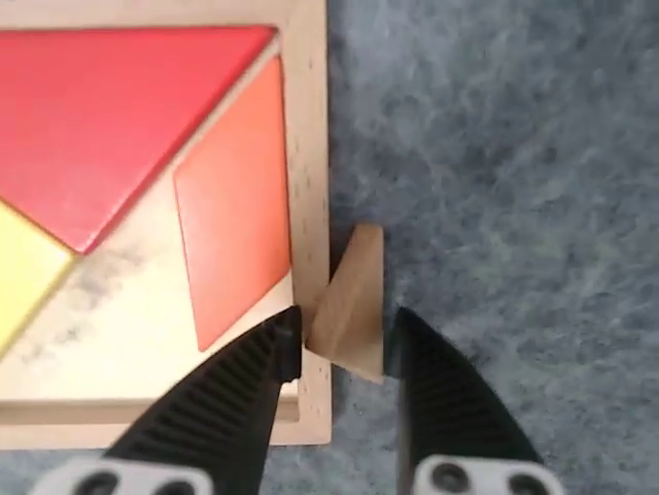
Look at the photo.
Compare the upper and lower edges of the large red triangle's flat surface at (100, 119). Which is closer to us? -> The upper edge
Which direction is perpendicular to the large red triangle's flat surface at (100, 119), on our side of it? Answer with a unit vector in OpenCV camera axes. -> x=-0.01, y=0.38, z=-0.93
